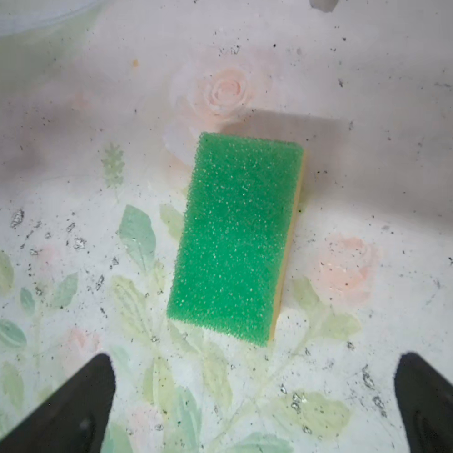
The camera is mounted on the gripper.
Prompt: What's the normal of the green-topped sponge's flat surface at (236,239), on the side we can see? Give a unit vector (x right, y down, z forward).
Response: [-0.32, 0.01, -0.95]

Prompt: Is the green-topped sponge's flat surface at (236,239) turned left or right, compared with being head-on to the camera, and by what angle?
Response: Left by 17 deg.

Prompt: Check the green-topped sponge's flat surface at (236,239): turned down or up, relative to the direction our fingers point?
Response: Up.

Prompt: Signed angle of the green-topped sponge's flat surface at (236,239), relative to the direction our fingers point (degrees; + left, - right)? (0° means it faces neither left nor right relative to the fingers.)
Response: 16

